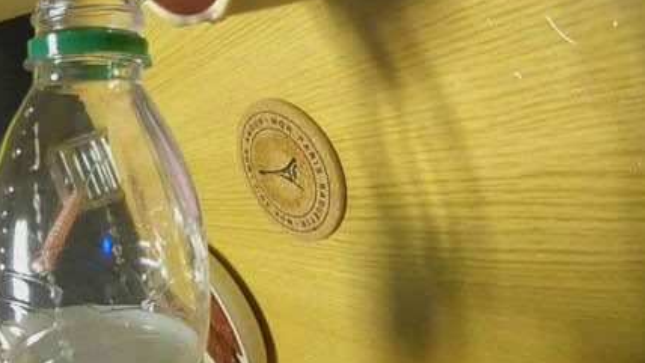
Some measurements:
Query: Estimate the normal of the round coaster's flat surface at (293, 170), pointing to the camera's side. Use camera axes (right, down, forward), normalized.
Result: x=-0.75, y=0.33, z=-0.58
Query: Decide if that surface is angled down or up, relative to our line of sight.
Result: down
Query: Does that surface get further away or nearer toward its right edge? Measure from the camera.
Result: nearer
